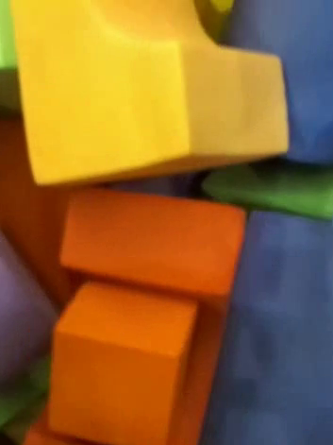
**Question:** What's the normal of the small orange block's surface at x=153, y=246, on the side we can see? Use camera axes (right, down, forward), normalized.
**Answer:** [-0.12, -0.11, -0.99]

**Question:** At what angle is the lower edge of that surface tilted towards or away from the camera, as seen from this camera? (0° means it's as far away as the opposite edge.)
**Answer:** 5 degrees towards

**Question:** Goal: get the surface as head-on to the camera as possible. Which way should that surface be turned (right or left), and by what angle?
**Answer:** turn it 8 degrees right

